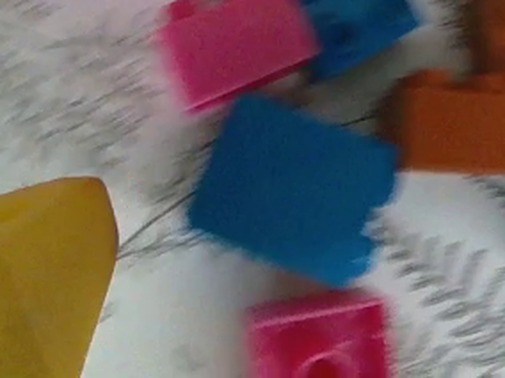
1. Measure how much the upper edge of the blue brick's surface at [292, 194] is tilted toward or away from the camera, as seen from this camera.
toward the camera by 3 deg
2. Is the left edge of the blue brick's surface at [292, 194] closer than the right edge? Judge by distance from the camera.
yes
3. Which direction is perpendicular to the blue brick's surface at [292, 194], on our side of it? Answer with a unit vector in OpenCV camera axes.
[0.09, 0.05, -0.99]
